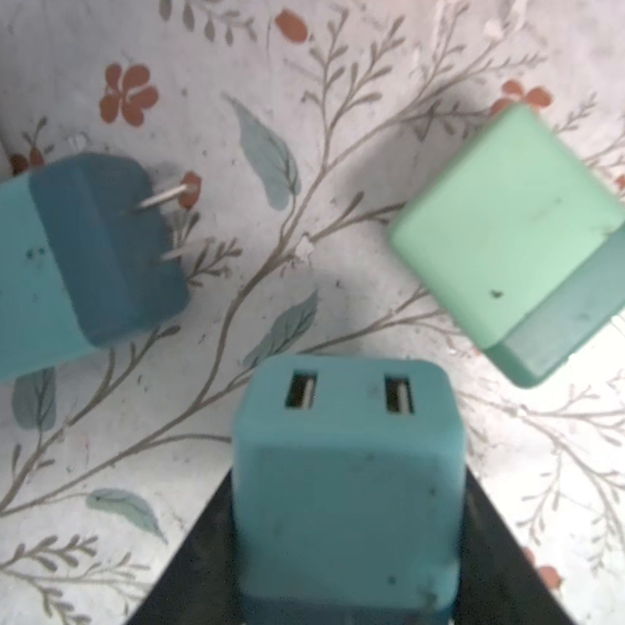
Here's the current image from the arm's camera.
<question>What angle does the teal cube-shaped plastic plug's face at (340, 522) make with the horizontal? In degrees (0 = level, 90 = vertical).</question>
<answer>6°</answer>
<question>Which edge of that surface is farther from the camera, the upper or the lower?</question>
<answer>lower</answer>
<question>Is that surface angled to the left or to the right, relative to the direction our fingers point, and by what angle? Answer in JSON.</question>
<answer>{"direction": "left", "degrees": 3}</answer>
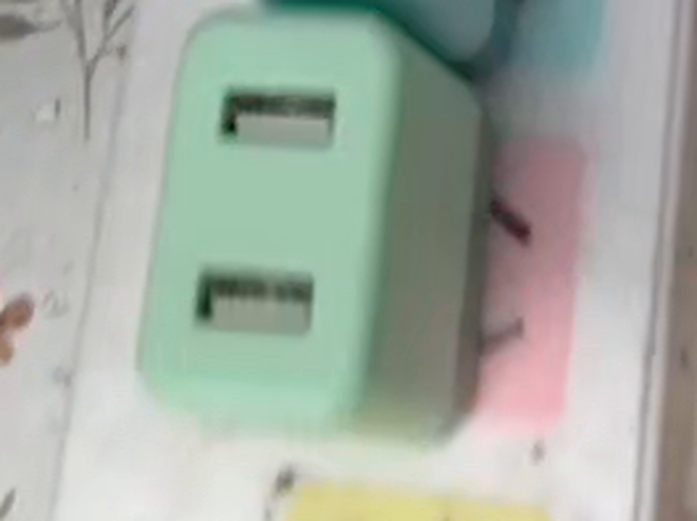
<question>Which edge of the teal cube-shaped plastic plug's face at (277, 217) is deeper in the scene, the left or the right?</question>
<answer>left</answer>
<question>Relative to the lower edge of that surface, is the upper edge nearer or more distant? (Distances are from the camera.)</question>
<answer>more distant</answer>
